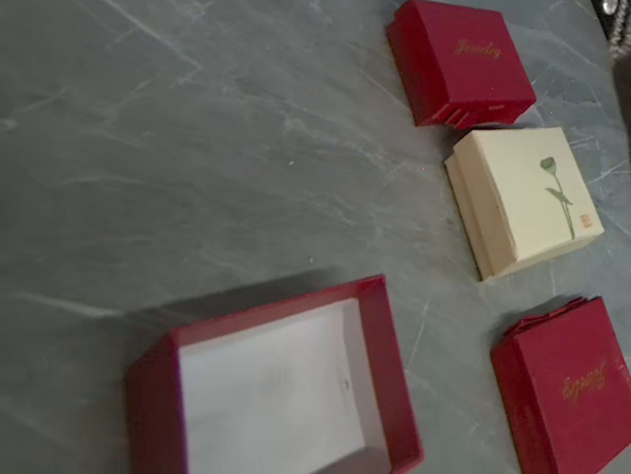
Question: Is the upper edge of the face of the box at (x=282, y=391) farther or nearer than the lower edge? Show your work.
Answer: Normal (right, down, forward): x=0.43, y=-0.36, z=-0.83
Result: farther

